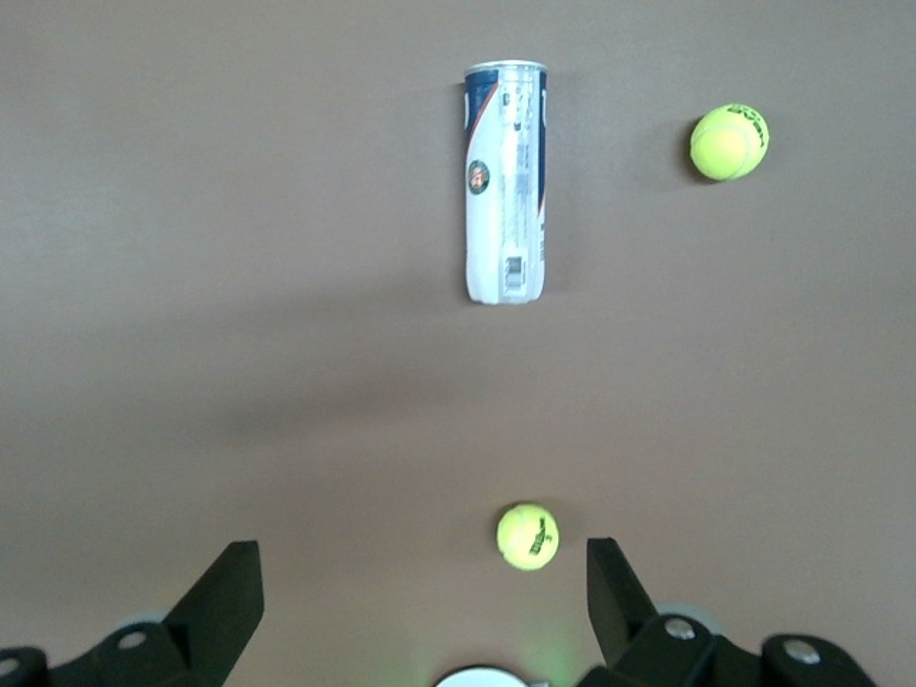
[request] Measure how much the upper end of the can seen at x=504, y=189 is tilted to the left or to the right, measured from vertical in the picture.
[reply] 0 deg
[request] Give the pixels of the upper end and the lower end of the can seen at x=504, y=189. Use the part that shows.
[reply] x=505, y=61 and x=503, y=304
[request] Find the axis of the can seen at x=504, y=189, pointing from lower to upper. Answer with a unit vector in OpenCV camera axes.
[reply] [-0.01, -0.96, -0.27]
